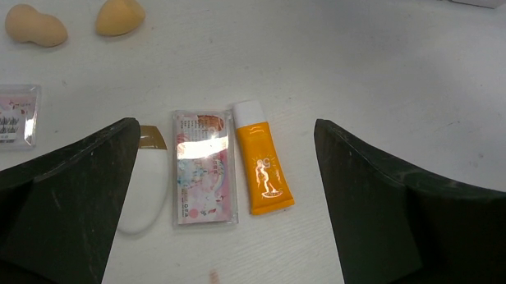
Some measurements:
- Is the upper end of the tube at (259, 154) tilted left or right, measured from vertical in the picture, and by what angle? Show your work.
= Ends: upper (246, 101); lower (273, 211)
Result: left by 14°
